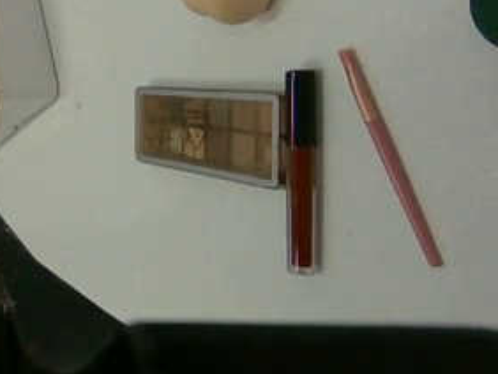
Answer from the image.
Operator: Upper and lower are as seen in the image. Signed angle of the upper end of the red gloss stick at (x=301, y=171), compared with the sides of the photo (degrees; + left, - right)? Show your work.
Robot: Ends: upper (x=302, y=71); lower (x=301, y=273)
Result: 0
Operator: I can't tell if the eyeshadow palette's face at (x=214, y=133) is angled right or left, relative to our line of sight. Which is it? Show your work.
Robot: Normal (right, down, forward): [-0.73, 0.12, -0.67]
Result: left
